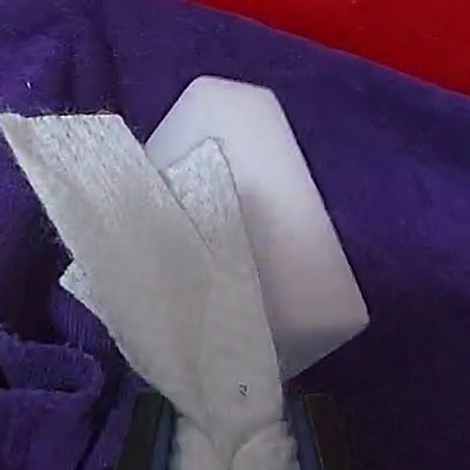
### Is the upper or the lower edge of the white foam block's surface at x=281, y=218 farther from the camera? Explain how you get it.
Normal (right, down, forward): [0.36, -0.48, -0.80]
Result: The upper edge.

